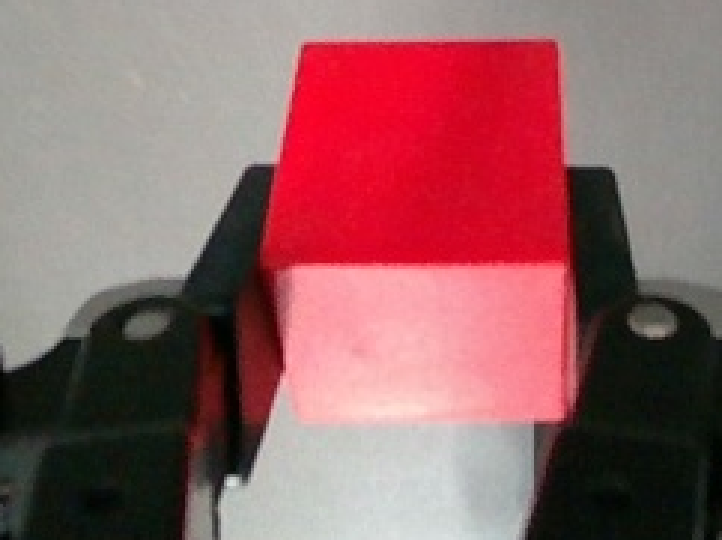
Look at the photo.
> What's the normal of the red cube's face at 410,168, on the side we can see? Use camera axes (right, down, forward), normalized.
(-0.09, -0.59, -0.80)
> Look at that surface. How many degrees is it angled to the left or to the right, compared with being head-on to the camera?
left by 4 deg
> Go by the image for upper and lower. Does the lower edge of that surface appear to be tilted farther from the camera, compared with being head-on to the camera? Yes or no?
no
